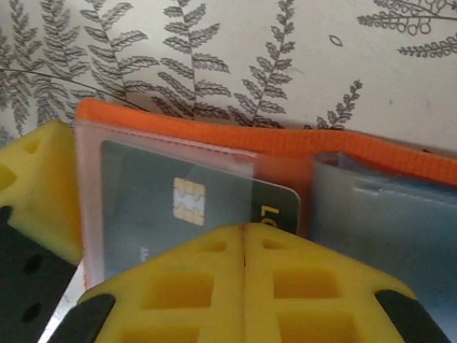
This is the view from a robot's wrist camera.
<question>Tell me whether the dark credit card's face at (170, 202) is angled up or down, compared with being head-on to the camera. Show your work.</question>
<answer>Normal (right, down, forward): [-0.44, 0.35, -0.83]
Result: down</answer>
